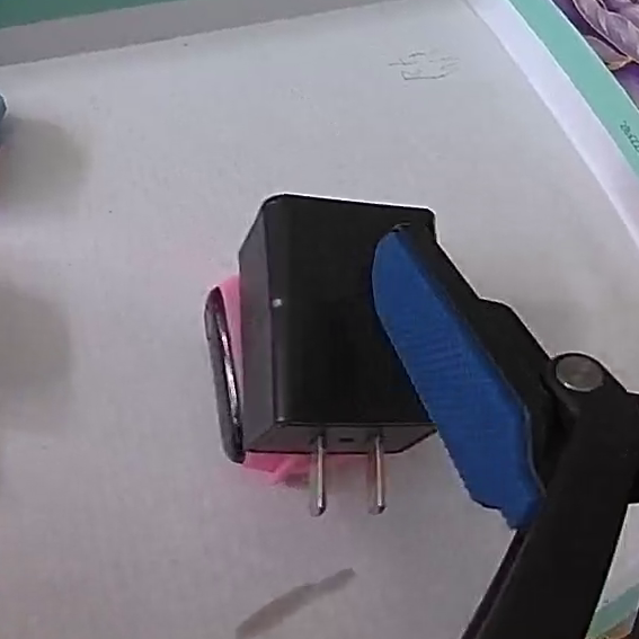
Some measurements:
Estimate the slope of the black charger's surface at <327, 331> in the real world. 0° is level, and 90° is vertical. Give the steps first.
Normal (right, down, forward): [0.32, -0.34, -0.88]
Up: [0.21, -0.36, -0.91]
Result: 7°
